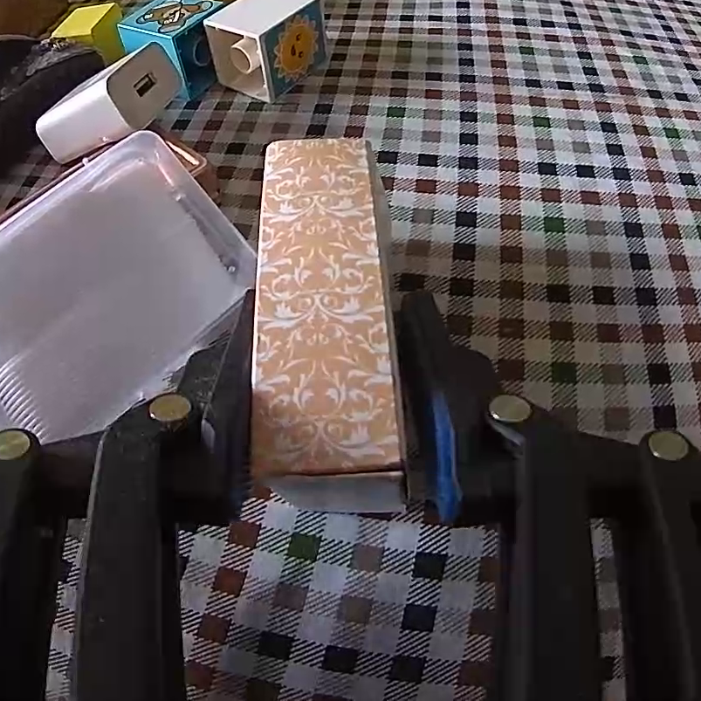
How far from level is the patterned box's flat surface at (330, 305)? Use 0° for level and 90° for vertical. 0°.
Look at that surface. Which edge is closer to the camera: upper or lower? Lower.
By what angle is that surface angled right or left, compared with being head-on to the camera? Left by 6°.
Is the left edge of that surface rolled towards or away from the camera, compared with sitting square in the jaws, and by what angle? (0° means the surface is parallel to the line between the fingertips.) Away by 5°.
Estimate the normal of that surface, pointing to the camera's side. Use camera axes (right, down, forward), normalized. x=-0.06, y=-0.43, z=-0.90
